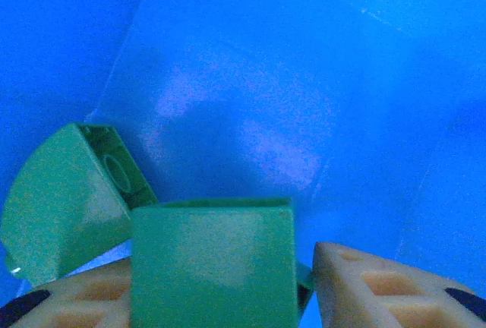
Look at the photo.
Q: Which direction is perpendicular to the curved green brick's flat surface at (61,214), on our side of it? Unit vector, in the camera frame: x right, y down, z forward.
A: x=-0.04, y=0.09, z=-0.99
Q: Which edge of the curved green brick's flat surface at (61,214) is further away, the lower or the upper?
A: Lower
